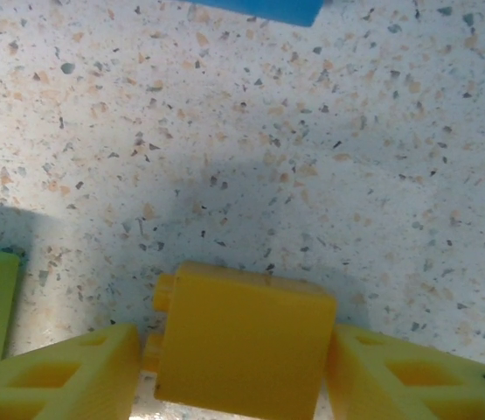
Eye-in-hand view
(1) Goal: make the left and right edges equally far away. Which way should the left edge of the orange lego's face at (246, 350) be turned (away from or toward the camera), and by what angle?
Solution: Turn it 3° away from the camera
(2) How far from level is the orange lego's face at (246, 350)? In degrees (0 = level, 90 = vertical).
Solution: 1°
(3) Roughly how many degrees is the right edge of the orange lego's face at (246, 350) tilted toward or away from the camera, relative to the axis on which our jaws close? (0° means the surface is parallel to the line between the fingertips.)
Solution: 0°
